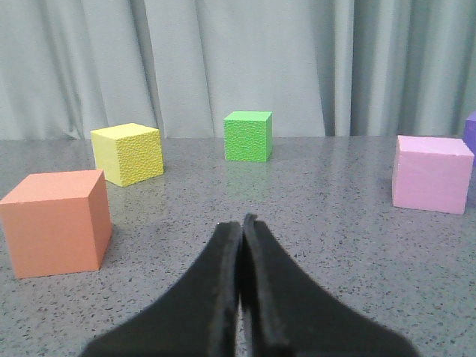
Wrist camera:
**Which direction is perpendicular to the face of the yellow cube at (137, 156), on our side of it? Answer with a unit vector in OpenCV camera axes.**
x=0.71, y=0.25, z=-0.66

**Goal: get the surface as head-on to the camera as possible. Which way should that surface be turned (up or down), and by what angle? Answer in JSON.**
{"turn": "up", "degrees": 14}

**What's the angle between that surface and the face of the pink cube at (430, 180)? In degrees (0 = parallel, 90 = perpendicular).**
66 degrees.

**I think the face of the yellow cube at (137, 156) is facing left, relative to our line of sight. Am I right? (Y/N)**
N

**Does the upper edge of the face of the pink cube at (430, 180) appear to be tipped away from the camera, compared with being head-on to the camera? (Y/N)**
N

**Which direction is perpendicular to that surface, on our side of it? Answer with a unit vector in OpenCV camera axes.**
x=-0.35, y=0.35, z=-0.87

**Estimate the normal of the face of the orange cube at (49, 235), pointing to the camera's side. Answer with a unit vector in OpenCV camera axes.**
x=0.15, y=0.37, z=-0.92

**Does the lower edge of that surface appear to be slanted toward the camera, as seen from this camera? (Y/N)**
N

